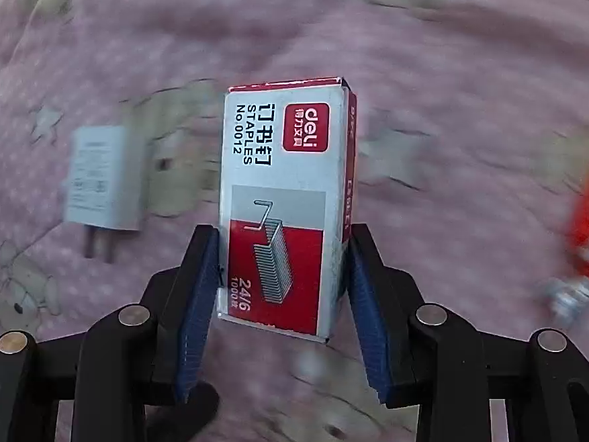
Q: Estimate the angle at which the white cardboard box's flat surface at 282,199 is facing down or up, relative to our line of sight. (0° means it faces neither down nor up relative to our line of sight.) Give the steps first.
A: Normal (right, down, forward): (-0.41, 0.10, -0.91)
Result: 3 deg down
